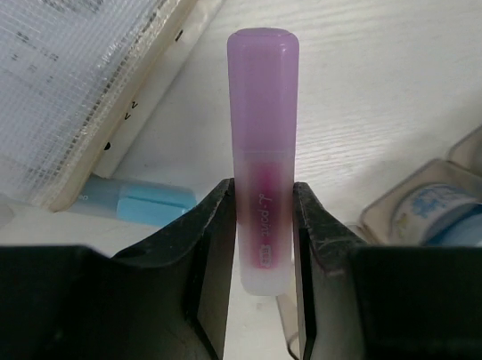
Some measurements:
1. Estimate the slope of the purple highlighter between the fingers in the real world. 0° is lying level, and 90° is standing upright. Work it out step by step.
Ends: upper (x=263, y=27); lower (x=264, y=295)
Axis, lower to upper (right, down, forward): (-0.03, -0.89, -0.45)
Up: (0.06, 0.33, -0.94)
Result: 7°
